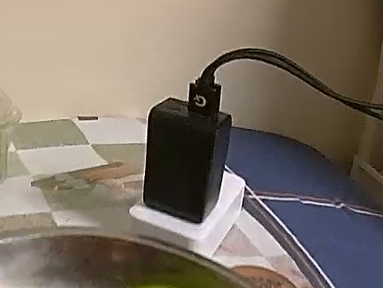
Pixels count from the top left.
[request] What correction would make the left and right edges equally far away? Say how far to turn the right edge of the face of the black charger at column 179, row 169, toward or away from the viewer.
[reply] turn it away from the viewer by 18 degrees
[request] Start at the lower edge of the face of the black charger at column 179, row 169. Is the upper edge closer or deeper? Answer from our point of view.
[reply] closer
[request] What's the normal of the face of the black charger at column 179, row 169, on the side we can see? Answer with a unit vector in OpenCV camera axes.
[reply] [-0.26, 0.31, -0.91]
